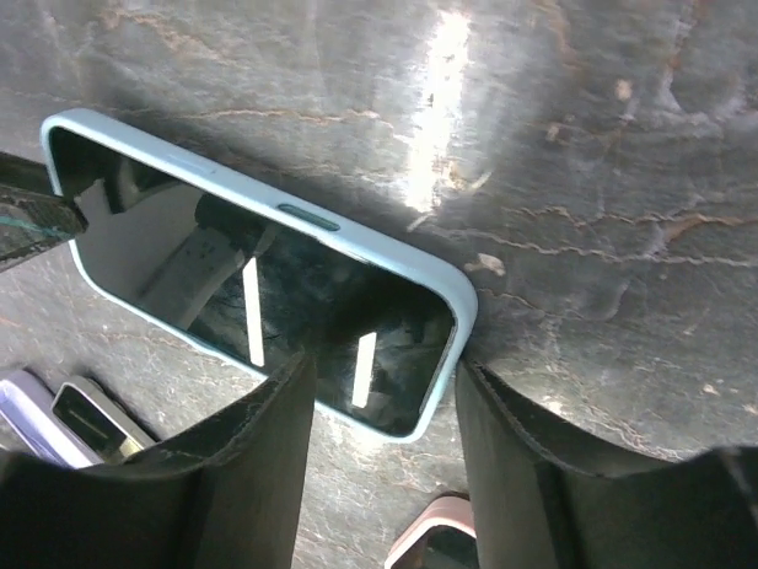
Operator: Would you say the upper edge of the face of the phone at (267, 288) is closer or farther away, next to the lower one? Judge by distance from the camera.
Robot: closer
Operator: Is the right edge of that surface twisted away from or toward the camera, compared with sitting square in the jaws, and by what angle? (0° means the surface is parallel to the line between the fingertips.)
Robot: 23° toward
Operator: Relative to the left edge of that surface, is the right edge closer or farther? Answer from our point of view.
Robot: closer
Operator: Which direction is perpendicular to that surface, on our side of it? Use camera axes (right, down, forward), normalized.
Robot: [-0.41, 0.52, -0.75]
